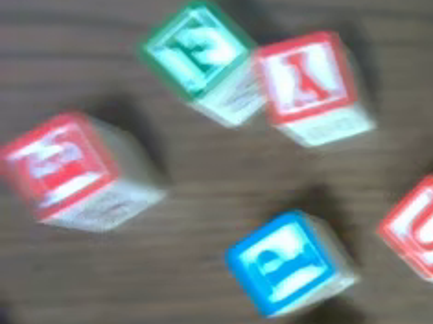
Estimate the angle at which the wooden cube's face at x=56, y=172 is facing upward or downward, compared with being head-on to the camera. 12° upward
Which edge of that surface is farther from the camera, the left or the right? the left edge
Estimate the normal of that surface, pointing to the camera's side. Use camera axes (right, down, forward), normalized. x=-0.46, y=-0.21, z=-0.86
